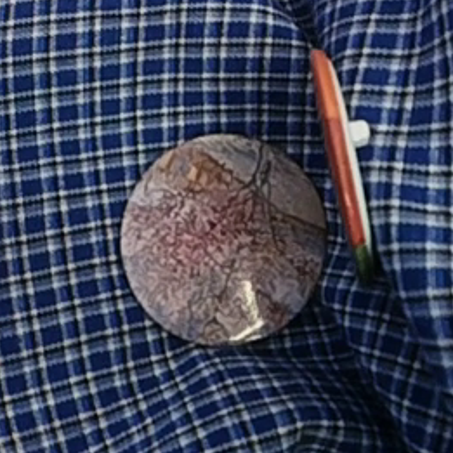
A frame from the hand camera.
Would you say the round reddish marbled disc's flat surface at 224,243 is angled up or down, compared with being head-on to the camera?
up
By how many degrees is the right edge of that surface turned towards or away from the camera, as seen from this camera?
away by 21 deg
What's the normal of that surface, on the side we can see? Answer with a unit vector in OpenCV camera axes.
x=0.35, y=-0.21, z=-0.91
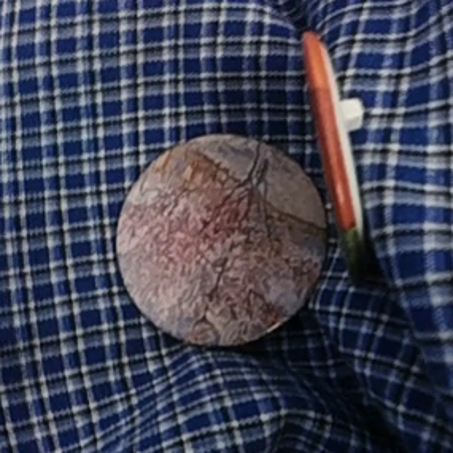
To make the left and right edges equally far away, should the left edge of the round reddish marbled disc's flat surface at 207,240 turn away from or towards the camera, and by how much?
turn it away from the camera by 10 deg
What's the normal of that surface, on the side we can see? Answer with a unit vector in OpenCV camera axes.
x=0.21, y=-0.25, z=-0.94
